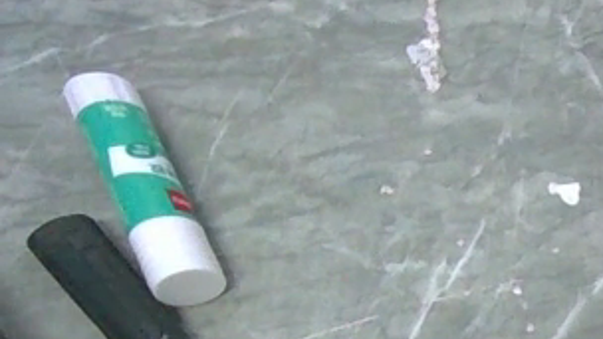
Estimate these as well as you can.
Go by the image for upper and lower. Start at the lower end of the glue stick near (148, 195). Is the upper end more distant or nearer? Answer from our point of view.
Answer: More distant
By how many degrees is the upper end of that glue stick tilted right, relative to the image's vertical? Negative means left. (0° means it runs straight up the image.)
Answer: -26
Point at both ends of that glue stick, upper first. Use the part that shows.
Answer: (89, 73) and (199, 303)
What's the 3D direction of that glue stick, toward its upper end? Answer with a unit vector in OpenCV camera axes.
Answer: x=-0.29, y=-0.72, z=0.63
